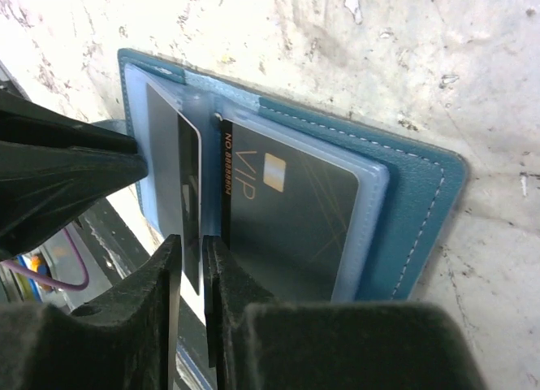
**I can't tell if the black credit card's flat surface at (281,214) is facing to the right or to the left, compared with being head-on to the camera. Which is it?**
To the left.

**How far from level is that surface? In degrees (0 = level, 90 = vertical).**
0°.

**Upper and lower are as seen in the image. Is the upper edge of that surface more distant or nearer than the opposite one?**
Nearer.

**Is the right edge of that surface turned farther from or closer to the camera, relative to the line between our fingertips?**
Closer to the camera.

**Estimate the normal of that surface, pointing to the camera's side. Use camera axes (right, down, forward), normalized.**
x=-0.68, y=0.34, z=-0.65

